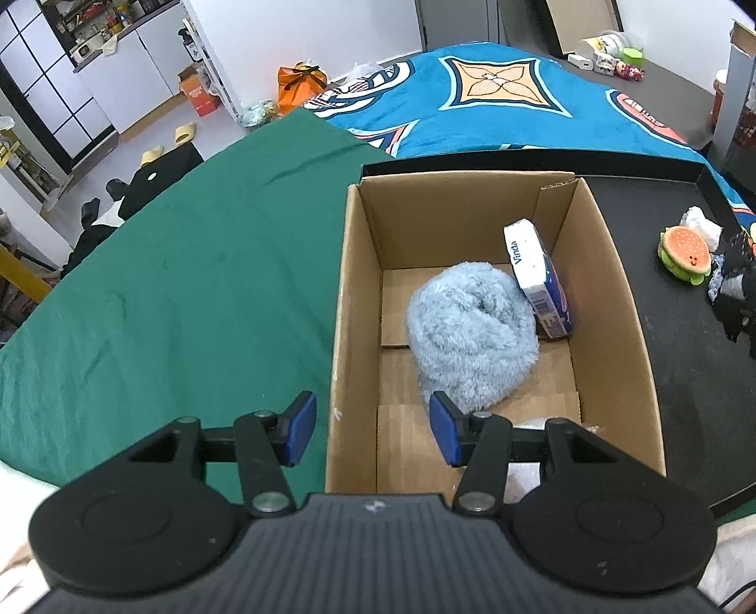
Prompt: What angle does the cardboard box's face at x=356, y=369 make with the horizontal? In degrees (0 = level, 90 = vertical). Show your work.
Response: Normal (right, down, forward): [0.98, -0.08, -0.18]
Up: [-0.21, -0.47, -0.86]
Result: 89°.

